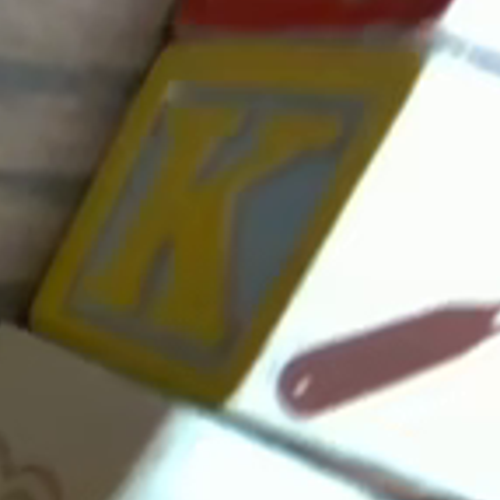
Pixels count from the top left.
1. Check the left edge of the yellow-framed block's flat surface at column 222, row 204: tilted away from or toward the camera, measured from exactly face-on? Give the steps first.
Normal (right, down, forward): [-0.68, -0.35, -0.65]
Result: Away from the camera
